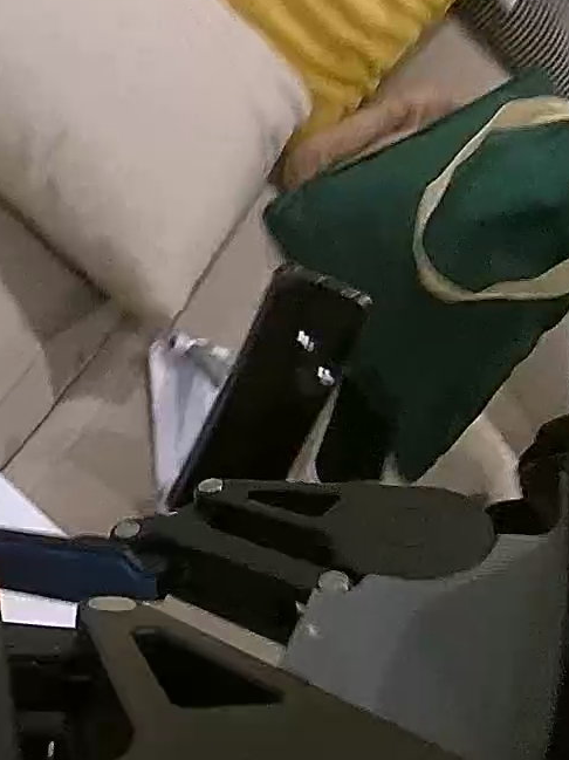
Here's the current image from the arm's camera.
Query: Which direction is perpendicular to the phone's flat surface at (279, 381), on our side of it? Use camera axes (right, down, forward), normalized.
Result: [0.43, 0.46, -0.78]
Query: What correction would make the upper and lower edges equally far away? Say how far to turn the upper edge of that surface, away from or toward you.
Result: Turn it 30 degrees away from me.
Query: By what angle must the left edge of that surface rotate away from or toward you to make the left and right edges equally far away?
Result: Turn it 29 degrees away from me.
